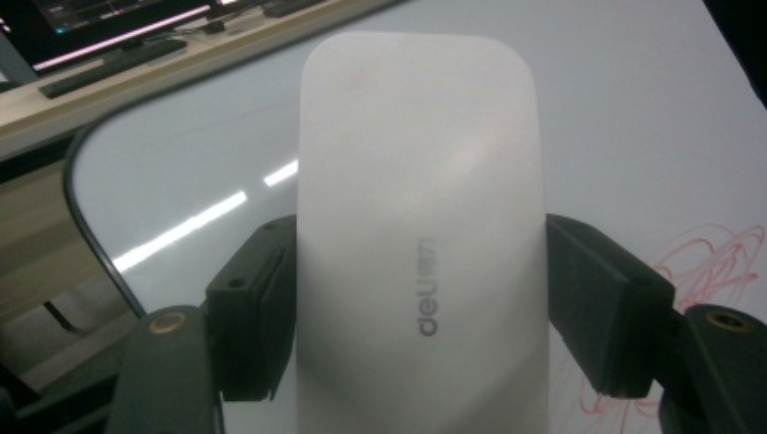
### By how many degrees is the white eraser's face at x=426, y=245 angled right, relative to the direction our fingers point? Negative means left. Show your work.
Normal (right, down, forward): [0.04, -0.17, -0.98]
Fingers: [0.00, -0.32, 0.95]
Result: 2

